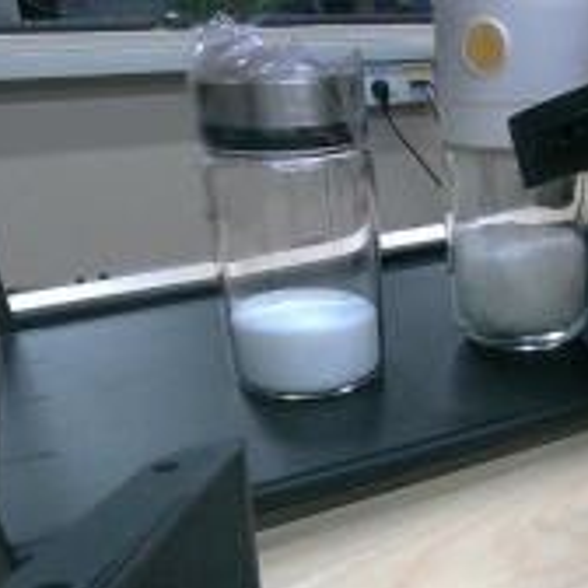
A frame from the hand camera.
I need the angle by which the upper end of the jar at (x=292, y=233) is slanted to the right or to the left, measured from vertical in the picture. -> 7° left.
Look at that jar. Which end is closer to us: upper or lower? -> Upper.
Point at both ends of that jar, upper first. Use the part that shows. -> (x=271, y=53) and (x=311, y=395)
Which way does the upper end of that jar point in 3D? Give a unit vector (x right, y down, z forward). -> x=-0.09, y=-0.95, z=-0.31
